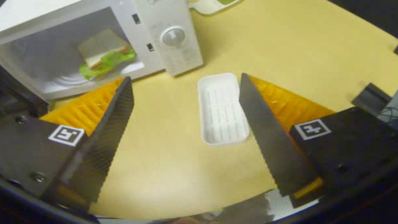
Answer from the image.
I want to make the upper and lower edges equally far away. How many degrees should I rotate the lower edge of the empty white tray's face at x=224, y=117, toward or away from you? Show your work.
Normal (right, down, forward): x=-0.17, y=-0.29, z=-0.94
Result: turn it 15 degrees away from me
